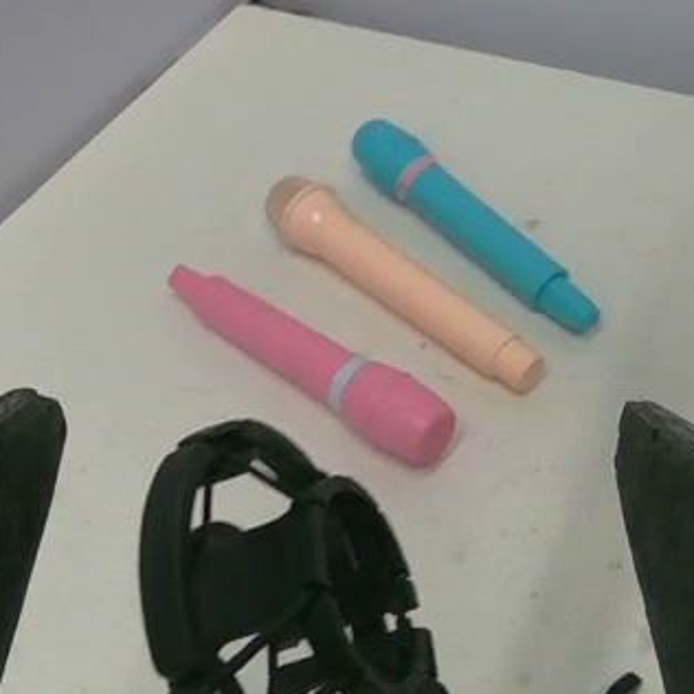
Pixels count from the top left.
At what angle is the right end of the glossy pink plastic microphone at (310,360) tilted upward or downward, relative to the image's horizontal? Down by 32 deg
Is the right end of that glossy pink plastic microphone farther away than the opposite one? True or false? False
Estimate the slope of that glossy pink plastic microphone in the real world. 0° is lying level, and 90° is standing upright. 4 deg
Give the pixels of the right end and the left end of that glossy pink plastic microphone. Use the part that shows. (447,447) and (172,272)
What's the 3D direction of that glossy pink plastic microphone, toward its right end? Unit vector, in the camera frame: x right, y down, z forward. [0.70, 0.42, -0.57]
